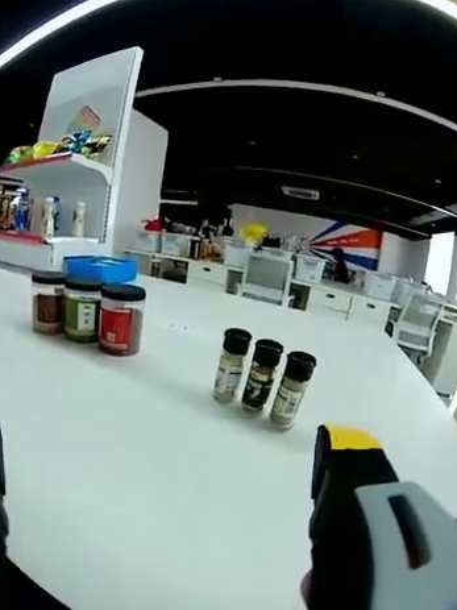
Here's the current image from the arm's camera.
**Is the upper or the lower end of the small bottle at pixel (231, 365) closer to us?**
upper

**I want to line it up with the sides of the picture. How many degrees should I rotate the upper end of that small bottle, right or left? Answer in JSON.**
{"turn": "left", "degrees": 14}

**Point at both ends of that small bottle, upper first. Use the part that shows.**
(239, 328) and (221, 402)

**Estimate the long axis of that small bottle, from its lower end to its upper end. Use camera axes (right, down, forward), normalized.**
[0.18, -0.96, -0.20]

